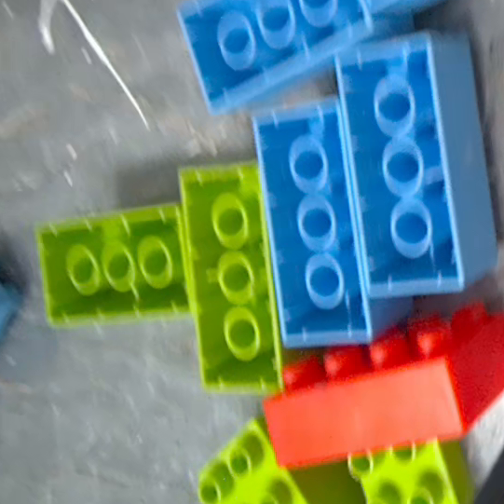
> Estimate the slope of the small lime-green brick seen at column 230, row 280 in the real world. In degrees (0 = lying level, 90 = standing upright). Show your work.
Ends: upper column 217, row 163; lower column 244, row 403
Axis, lower to upper (right, down, forward): x=-0.16, y=-0.97, z=-0.17
Up: x=-0.73, y=0.23, z=-0.64
Result: 0°
